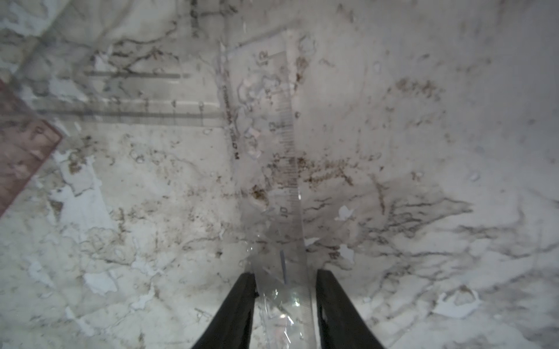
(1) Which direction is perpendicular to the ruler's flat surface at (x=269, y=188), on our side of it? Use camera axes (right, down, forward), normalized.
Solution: (0.02, 0.26, -0.97)
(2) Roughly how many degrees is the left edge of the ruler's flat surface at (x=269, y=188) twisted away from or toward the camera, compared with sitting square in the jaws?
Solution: 2 degrees toward
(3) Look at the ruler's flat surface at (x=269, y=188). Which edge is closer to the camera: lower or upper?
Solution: upper
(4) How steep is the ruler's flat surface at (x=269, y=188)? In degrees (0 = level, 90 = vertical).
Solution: 0 degrees
